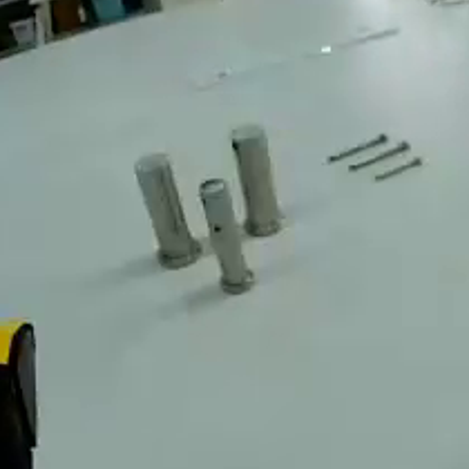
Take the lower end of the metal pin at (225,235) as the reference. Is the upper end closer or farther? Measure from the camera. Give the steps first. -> Ends: upper (210,179); lower (240,291)
Axis, lower to upper (right, down, forward): x=-0.20, y=-0.81, z=-0.55
Result: Closer.
